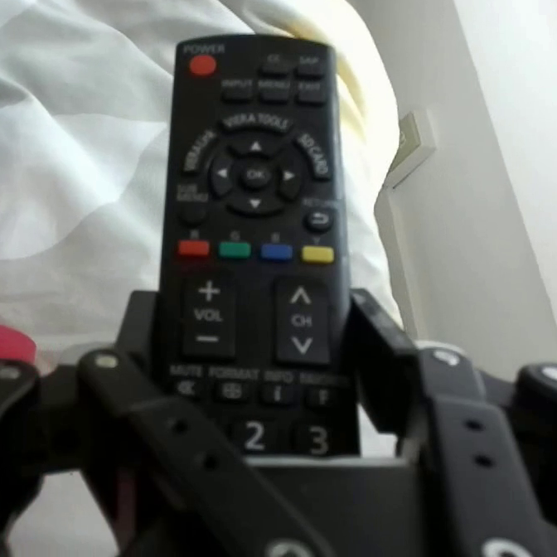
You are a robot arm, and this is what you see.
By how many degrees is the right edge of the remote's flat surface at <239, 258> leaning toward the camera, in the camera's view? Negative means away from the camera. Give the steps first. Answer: Normal (right, down, forward): x=0.12, y=-0.30, z=-0.95
Result: -4
